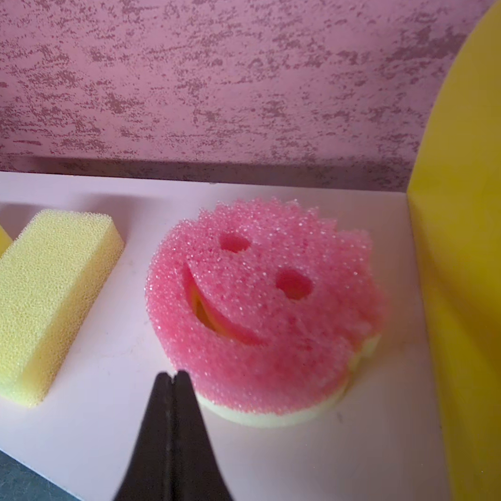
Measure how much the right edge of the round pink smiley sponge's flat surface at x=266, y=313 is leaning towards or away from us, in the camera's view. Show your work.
Normal (right, down, forward): x=0.02, y=-0.62, z=-0.78
Result: Away by 4°.
